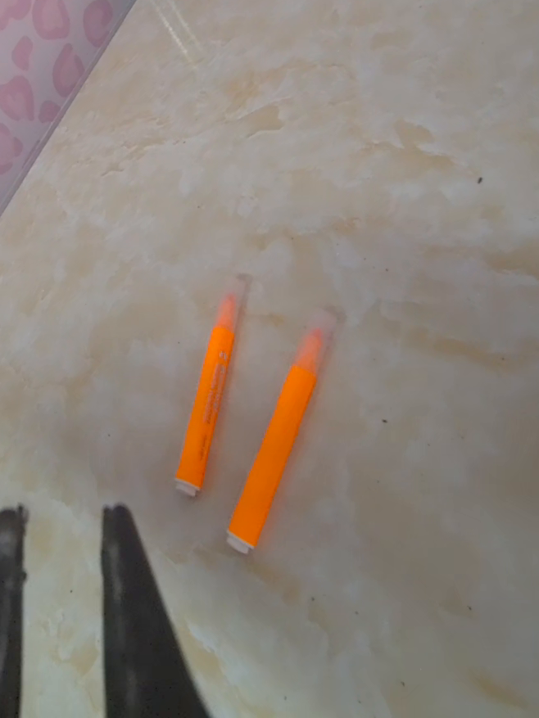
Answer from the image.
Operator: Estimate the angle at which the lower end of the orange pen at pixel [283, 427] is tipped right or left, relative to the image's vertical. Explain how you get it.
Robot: Ends: lower [237, 549]; upper [327, 311]
Result: 21° left
